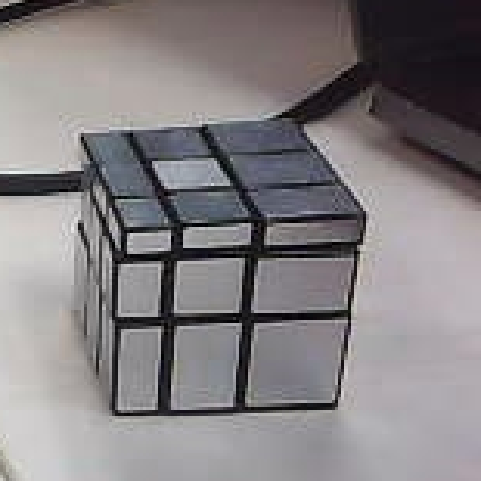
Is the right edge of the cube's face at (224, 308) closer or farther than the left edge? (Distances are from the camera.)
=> Farther
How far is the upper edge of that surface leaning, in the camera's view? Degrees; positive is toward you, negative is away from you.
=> 32
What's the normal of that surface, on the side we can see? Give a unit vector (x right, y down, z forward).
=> x=0.26, y=0.48, z=-0.84
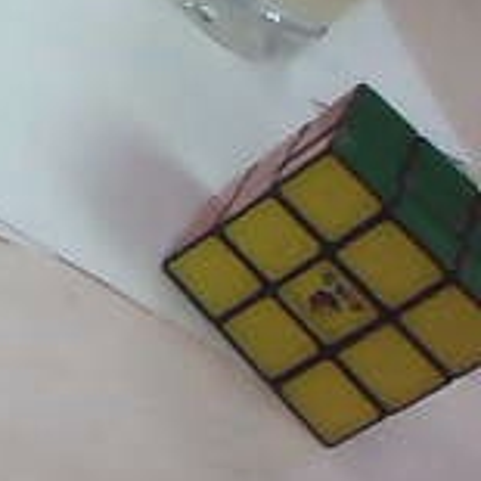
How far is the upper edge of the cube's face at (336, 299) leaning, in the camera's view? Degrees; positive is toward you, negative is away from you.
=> 23
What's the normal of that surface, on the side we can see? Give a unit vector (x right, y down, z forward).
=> x=-0.26, y=0.36, z=-0.90
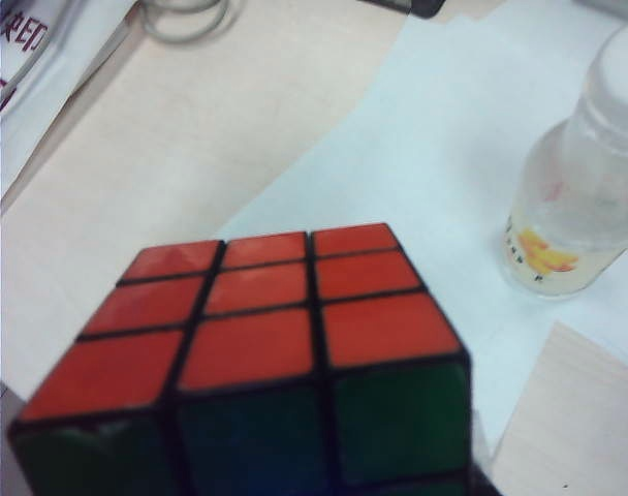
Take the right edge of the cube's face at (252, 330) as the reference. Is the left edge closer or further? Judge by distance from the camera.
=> Further
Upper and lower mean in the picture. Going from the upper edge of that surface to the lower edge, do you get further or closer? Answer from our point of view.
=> Closer
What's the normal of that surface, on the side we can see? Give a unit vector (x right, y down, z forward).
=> x=-0.10, y=-0.92, z=-0.38
